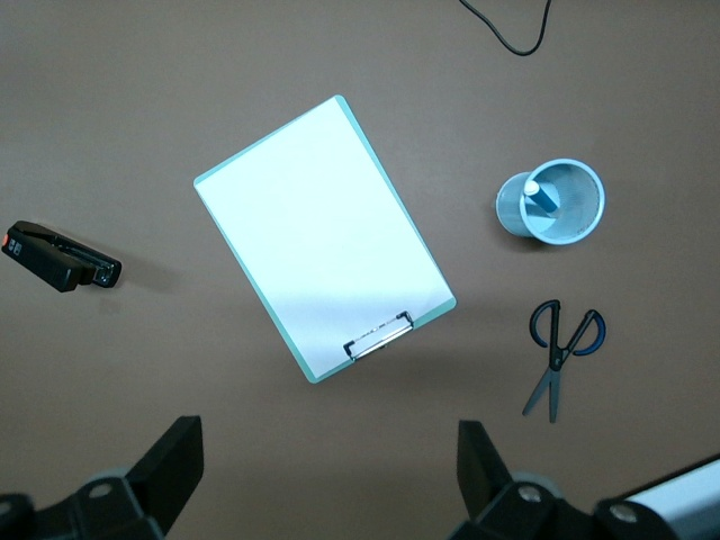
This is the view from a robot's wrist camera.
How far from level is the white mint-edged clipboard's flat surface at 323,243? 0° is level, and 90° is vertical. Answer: 0 deg
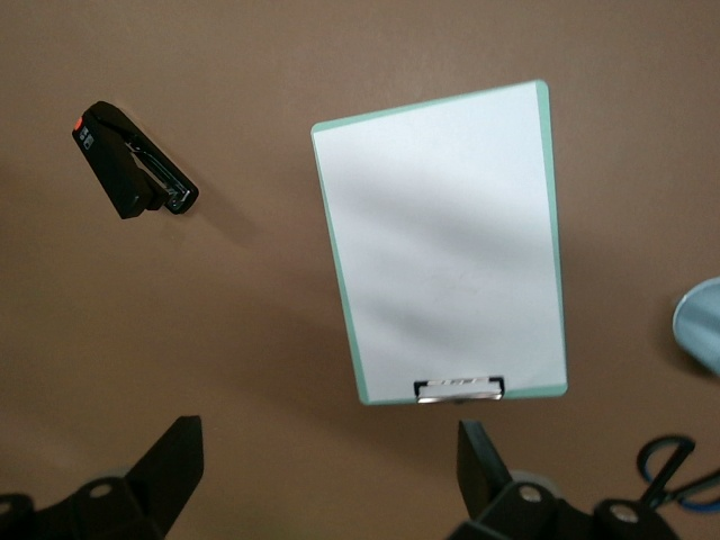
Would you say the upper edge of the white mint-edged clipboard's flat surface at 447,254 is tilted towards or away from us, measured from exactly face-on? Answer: Towards
